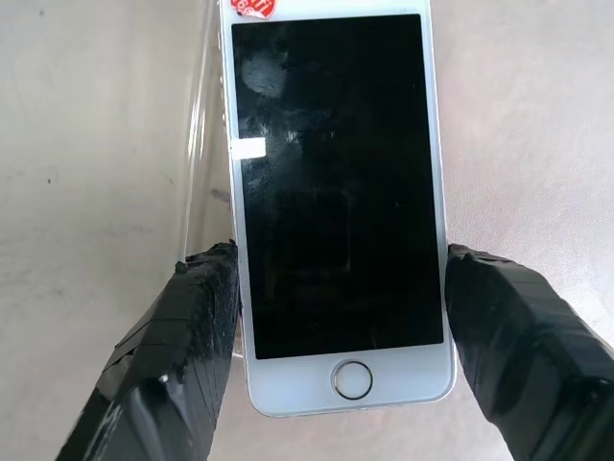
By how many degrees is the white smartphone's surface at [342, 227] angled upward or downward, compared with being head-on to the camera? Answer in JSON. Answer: {"direction": "none", "degrees": 0}
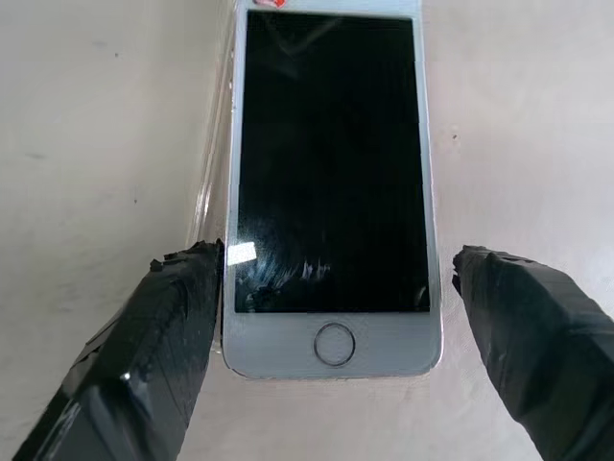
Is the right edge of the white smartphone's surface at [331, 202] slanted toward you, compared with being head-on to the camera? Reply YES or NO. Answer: NO
